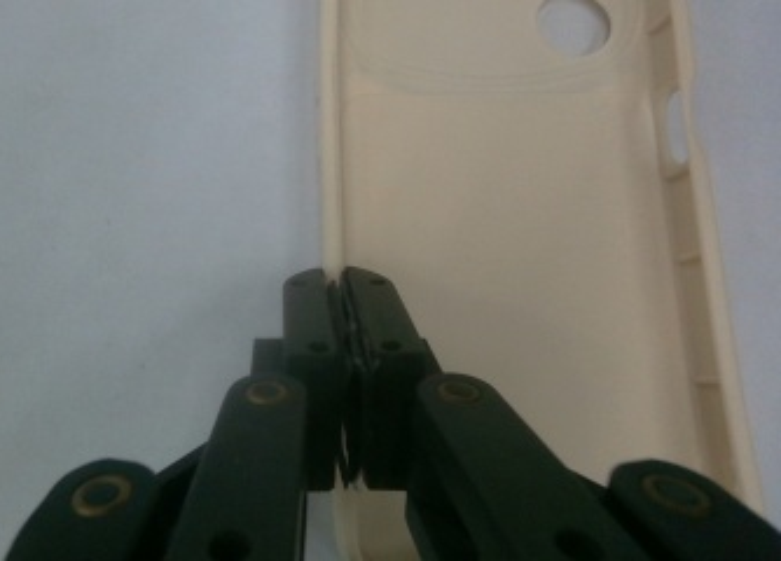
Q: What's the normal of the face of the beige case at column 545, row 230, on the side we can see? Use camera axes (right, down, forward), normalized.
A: x=0.23, y=-0.13, z=-0.96
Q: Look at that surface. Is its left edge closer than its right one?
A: Yep
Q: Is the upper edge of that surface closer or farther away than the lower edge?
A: Farther away
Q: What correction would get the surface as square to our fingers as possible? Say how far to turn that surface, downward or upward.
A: Turn it down by 25°
